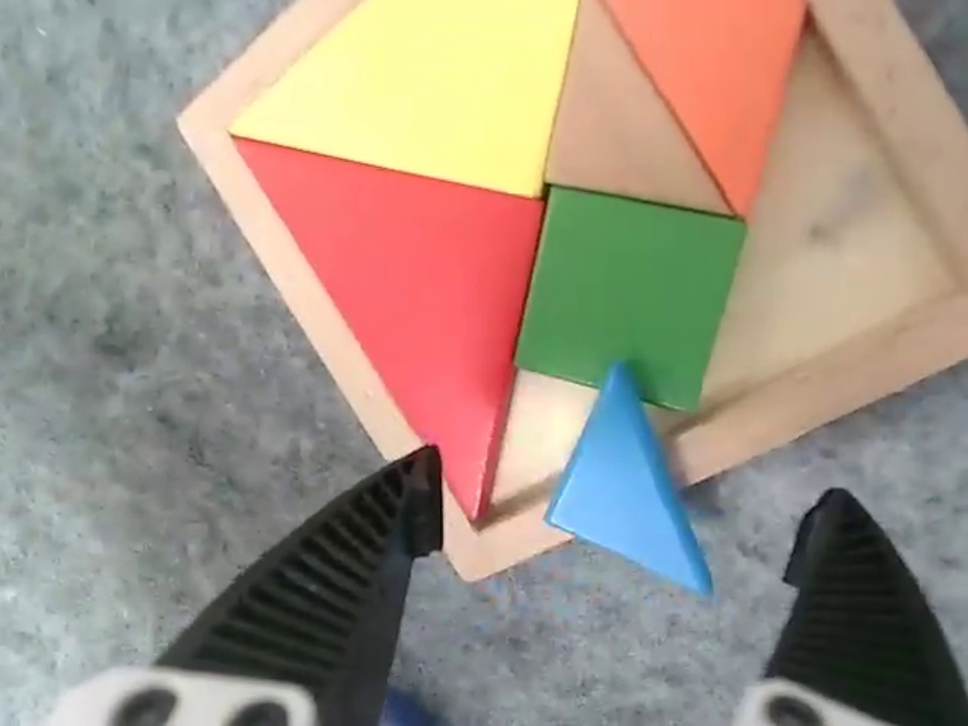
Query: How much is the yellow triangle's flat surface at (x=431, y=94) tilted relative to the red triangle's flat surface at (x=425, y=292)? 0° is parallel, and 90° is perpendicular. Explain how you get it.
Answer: Normal (right, down, forward): (-0.33, 0.29, -0.90)
Other normal: (-0.32, 0.23, -0.92)
Result: 3 degrees
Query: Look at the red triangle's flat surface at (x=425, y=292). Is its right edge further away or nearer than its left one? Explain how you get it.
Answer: Normal (right, down, forward): (-0.32, 0.23, -0.92)
Result: nearer
